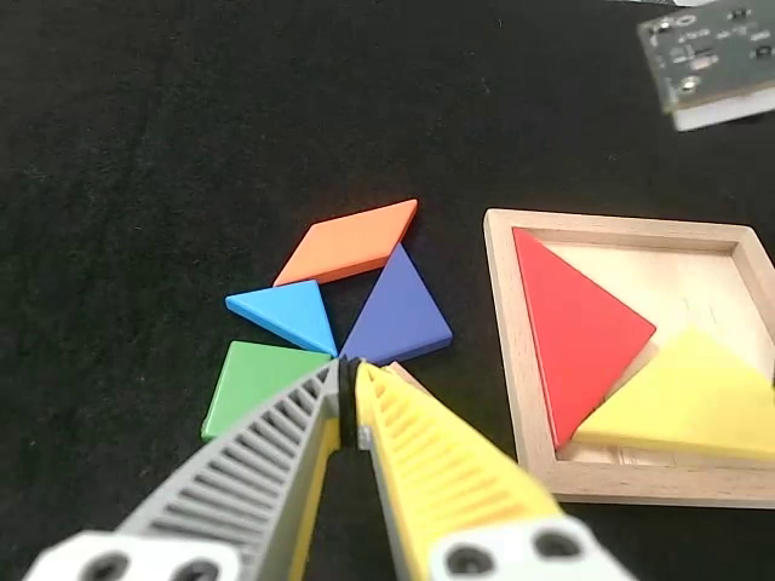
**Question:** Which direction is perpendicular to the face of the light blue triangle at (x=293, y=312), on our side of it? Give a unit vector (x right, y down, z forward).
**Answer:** (0.08, -0.55, -0.83)

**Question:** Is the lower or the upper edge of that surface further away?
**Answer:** Upper.

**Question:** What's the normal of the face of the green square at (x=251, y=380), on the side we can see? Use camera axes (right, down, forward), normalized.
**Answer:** (0.09, -0.58, -0.81)

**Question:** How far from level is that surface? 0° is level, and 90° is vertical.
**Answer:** 1 degree.

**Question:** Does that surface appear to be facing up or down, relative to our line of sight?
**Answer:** Up.

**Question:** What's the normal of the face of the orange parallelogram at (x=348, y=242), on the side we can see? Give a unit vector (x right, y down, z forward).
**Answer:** (0.06, -0.61, -0.79)

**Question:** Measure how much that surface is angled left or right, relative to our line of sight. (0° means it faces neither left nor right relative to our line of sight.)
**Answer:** 0 degrees.

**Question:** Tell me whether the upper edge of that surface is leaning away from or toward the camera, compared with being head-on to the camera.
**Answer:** Away.

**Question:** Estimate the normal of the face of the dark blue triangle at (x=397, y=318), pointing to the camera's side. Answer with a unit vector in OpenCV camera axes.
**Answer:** (0.10, -0.55, -0.83)

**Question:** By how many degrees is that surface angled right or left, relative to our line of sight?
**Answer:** 8 degrees right.

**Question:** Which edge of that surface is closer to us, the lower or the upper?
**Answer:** Lower.

